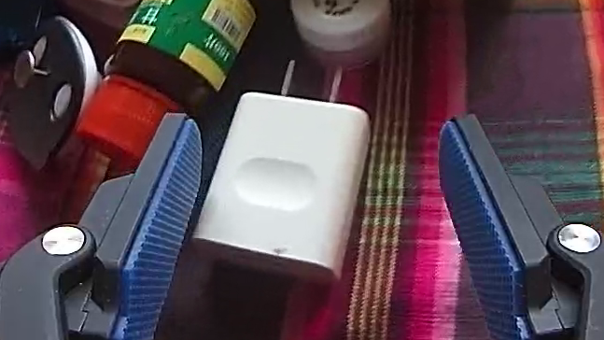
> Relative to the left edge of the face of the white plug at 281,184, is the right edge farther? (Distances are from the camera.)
Nope
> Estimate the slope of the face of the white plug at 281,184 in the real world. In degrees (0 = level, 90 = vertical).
2°
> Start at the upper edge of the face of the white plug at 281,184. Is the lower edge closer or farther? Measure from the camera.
Closer
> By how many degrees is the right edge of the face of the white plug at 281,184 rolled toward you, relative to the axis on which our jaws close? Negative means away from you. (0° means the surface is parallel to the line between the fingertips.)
7
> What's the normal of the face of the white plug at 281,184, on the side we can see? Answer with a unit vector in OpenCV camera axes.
[-0.13, -0.37, -0.92]
